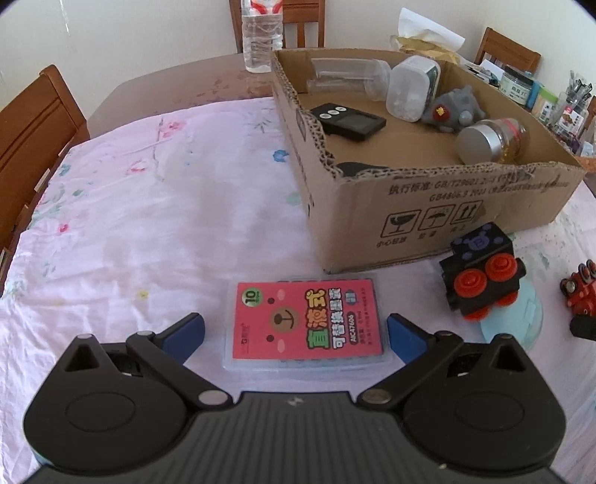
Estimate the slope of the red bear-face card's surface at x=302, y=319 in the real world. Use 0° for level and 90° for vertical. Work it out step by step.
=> Normal (right, down, forward): x=-0.02, y=-0.56, z=-0.83
Up: x=0.01, y=-0.60, z=-0.80
Result: 3 degrees
